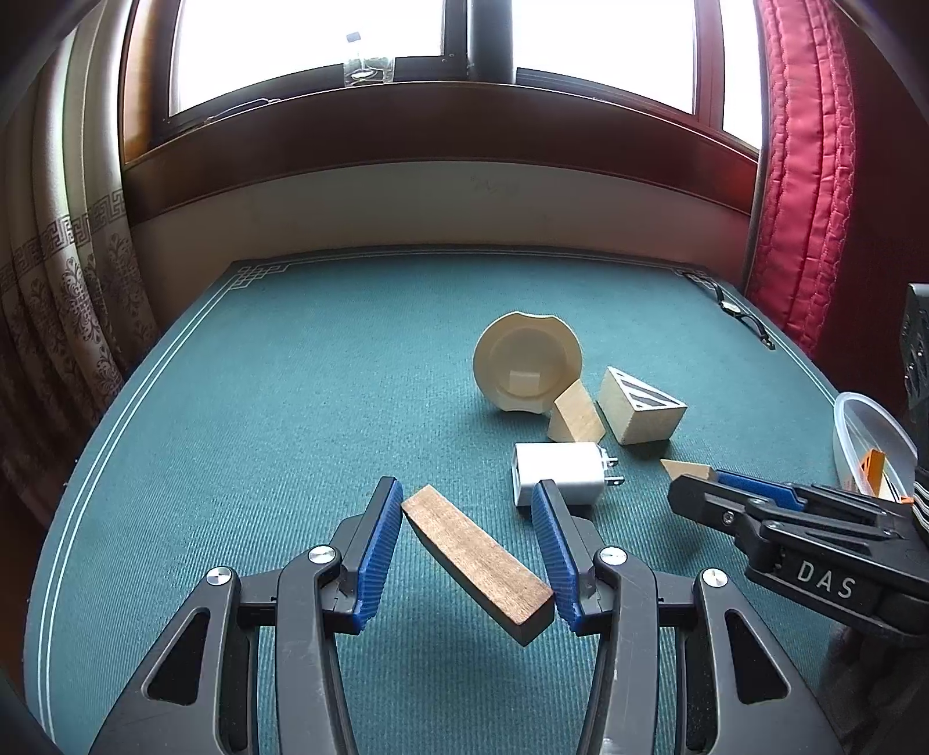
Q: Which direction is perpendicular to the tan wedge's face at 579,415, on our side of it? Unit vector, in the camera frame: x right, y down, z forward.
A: (0.53, -0.25, -0.81)
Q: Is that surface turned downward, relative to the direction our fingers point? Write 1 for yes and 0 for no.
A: 0
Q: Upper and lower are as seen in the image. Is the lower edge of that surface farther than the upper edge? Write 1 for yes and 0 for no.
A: 0
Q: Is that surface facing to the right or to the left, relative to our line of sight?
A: Right.
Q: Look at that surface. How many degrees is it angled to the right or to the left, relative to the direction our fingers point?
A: 35° right.
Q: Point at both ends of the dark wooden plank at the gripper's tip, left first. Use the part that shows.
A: 411,494 and 548,627
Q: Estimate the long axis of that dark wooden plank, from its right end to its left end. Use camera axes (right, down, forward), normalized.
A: (-0.60, -0.33, 0.73)
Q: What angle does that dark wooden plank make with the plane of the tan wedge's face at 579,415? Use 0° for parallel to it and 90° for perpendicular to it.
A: 56°.
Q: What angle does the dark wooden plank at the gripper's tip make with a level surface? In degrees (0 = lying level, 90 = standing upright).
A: 13°.
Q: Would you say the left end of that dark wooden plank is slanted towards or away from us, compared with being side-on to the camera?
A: Away.
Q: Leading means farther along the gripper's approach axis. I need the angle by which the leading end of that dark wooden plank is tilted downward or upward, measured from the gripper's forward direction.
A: 11° up.
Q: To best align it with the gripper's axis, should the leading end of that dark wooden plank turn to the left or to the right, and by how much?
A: Turn it 37° right.
